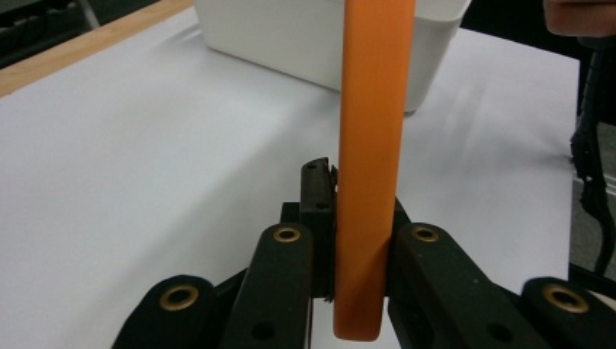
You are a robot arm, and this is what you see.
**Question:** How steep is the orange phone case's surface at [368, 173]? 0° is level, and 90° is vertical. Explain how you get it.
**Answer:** Normal (right, down, forward): x=-0.06, y=0.29, z=-0.96
Up: x=0.03, y=-0.65, z=-0.76
Result: 57°

